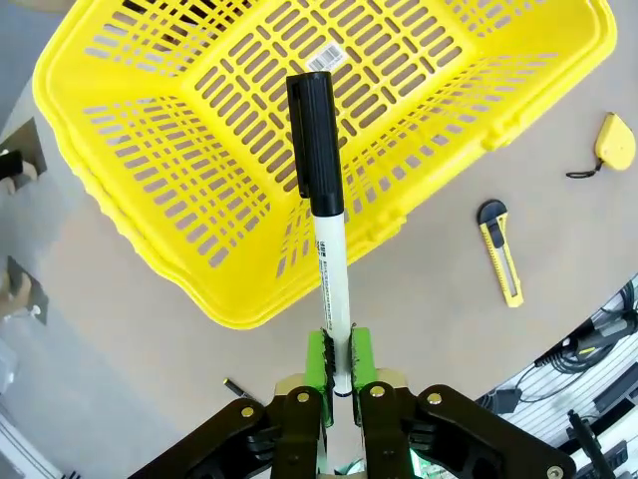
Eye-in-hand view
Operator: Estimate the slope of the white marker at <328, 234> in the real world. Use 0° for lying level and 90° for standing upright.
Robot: 1°.
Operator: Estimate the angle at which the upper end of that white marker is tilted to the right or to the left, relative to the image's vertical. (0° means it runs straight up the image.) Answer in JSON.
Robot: {"direction": "left", "degrees": 8}
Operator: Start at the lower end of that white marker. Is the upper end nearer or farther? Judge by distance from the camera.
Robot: Nearer.
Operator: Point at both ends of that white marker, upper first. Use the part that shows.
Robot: <305, 73> and <349, 395>
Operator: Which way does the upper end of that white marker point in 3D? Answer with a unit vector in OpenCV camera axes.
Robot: [-0.13, -0.93, -0.33]
